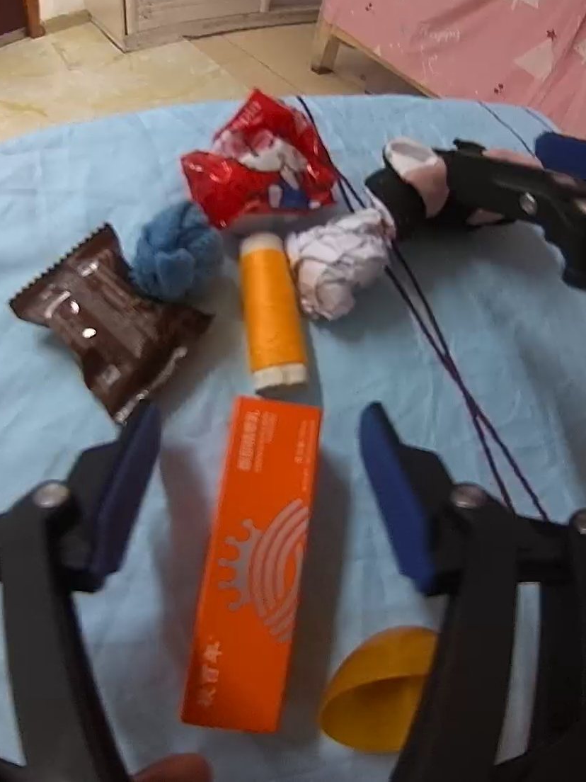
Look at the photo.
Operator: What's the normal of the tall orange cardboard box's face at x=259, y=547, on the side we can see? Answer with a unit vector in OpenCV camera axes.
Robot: x=0.18, y=-0.38, z=-0.91
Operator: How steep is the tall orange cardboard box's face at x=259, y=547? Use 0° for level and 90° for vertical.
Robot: 1 deg
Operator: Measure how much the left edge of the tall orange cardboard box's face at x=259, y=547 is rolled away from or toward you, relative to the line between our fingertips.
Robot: 5 deg toward me
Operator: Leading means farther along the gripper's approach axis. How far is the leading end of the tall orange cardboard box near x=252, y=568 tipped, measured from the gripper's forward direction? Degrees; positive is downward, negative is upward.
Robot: -41
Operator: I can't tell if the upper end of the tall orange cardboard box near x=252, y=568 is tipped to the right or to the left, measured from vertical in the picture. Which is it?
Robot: to the right
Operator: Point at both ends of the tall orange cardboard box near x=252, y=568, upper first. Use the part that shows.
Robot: x=281, y=401 and x=220, y=729
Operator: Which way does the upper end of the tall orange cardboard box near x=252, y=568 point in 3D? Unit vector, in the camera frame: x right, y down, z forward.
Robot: x=0.13, y=-0.91, z=0.40
